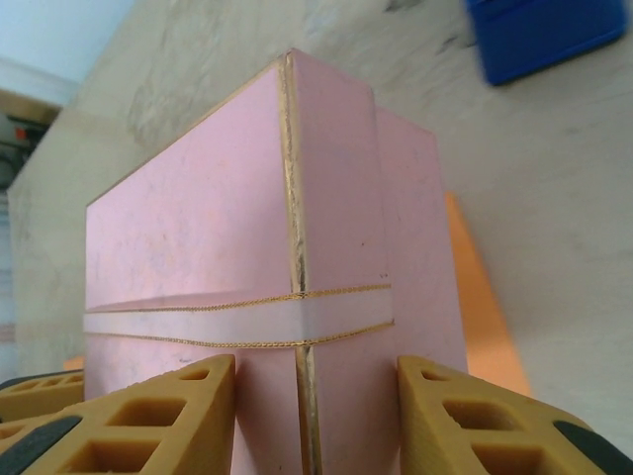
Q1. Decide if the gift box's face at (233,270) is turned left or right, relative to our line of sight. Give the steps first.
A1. Normal (right, down, forward): [-0.70, -0.05, -0.71]
Result: Left

